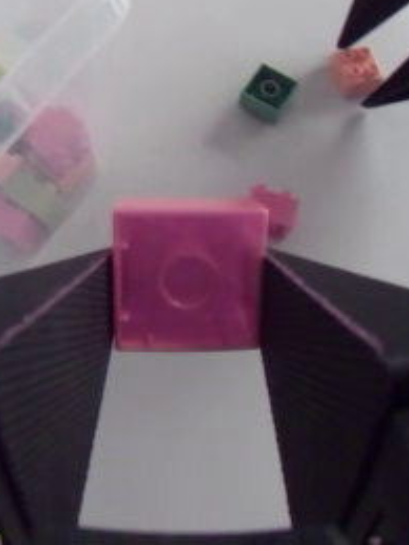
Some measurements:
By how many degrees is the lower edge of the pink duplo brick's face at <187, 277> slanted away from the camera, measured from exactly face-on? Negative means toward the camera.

20

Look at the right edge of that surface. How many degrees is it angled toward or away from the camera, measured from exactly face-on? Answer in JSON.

{"direction": "none", "degrees": 0}

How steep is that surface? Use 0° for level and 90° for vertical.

30°

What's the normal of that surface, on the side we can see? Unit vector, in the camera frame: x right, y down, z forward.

[0.04, 0.33, -0.94]

